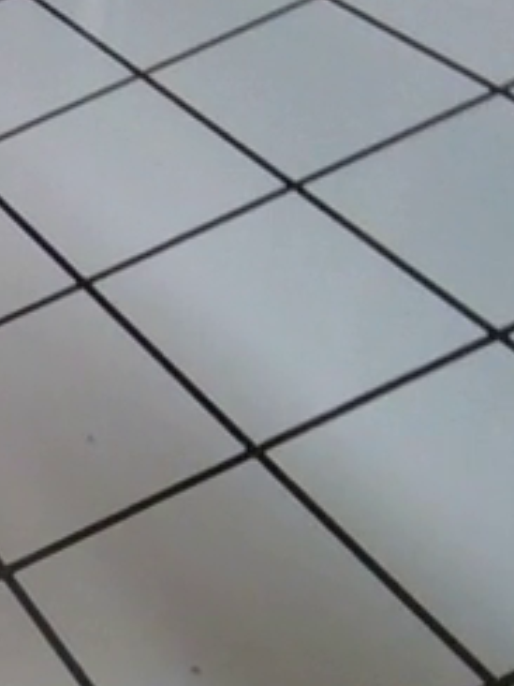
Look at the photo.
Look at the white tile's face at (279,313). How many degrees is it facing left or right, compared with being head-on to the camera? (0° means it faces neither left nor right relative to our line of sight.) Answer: 12 deg right
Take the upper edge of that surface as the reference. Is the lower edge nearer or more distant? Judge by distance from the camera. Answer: nearer
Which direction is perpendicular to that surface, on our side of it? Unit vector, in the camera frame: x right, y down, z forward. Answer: x=0.15, y=-0.66, z=-0.73
